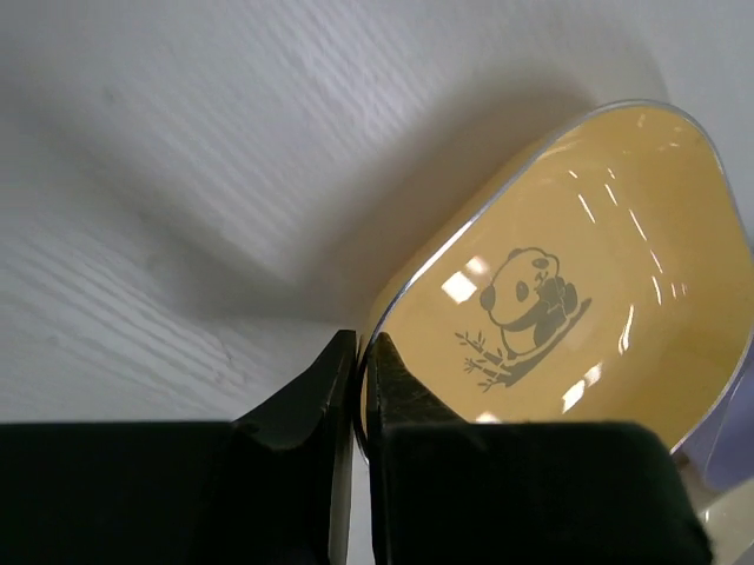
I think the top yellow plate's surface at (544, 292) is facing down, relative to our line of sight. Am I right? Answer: yes
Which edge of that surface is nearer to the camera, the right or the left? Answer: the left edge
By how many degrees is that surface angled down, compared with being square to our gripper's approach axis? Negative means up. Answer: -26
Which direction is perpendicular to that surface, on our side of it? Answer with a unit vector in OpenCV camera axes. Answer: (0.34, 0.38, -0.86)
